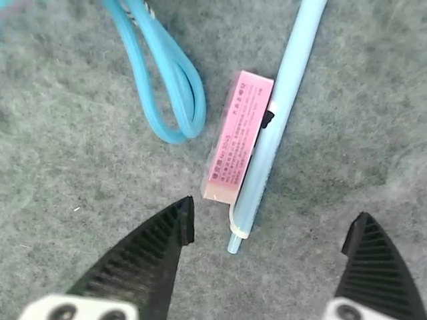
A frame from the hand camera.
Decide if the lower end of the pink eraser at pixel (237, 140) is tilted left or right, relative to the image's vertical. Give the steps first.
Ends: lower (219, 203); upper (257, 74)
Result: Left

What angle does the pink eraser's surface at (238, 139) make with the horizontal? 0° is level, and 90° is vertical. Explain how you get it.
Normal (right, down, forward): x=0.10, y=0.17, z=-0.98
Up: x=0.05, y=0.18, z=-0.98
Result: 3 degrees

